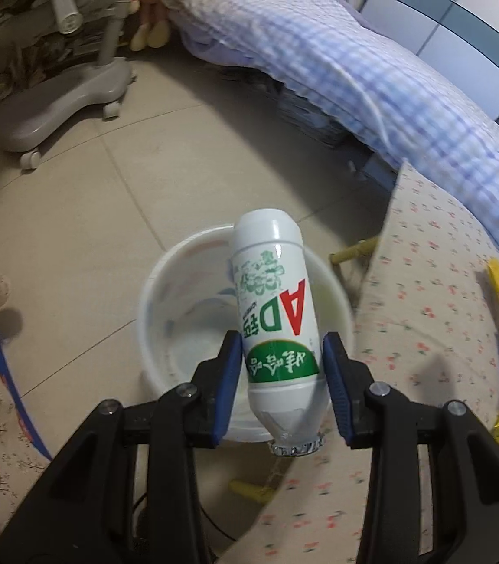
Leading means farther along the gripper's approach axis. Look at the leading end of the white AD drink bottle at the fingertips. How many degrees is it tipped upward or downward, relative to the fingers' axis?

up by 58 degrees

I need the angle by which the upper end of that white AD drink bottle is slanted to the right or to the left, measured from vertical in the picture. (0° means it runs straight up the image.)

left by 8 degrees

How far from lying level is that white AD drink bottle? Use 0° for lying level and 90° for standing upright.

7 degrees

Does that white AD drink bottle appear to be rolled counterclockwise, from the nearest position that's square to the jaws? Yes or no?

yes

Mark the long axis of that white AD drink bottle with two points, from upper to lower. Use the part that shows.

264,208 and 297,456

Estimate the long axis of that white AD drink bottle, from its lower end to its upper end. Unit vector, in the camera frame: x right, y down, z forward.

x=-0.10, y=-0.96, z=0.26

